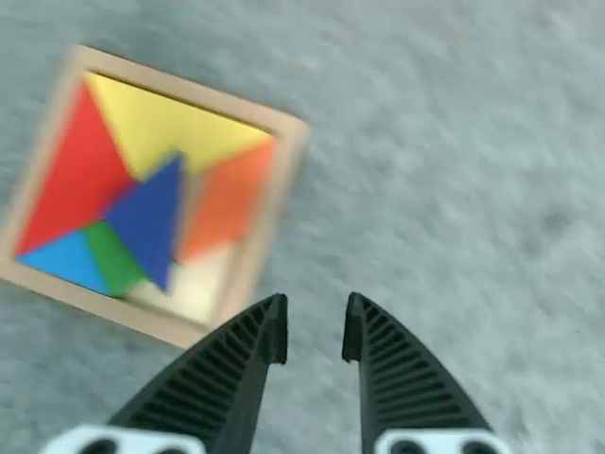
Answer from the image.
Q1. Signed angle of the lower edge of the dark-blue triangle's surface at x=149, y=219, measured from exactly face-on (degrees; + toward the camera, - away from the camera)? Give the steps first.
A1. Normal (right, down, forward): x=-0.03, y=-0.08, z=-1.00
Result: 6

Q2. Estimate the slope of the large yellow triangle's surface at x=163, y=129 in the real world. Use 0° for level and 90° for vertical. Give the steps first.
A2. Normal (right, down, forward): x=-0.03, y=-0.15, z=-0.99
Up: x=-0.05, y=-0.11, z=-0.99
Result: 2 degrees

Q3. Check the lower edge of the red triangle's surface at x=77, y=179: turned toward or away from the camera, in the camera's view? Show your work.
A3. Normal (right, down, forward): x=-0.09, y=-0.13, z=-0.99
Result: toward

